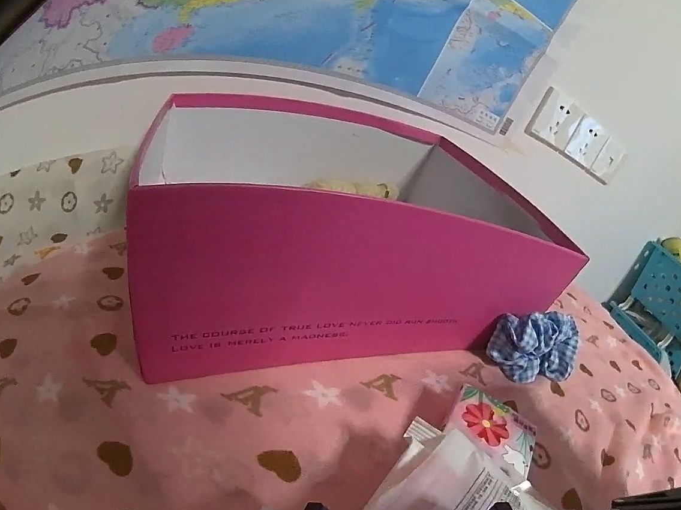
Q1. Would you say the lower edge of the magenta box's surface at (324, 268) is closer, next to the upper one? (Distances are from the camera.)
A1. no

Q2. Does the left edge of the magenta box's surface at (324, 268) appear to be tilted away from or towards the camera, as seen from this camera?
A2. towards

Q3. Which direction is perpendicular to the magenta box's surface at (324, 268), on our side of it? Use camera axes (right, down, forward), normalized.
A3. x=0.32, y=0.56, z=-0.76

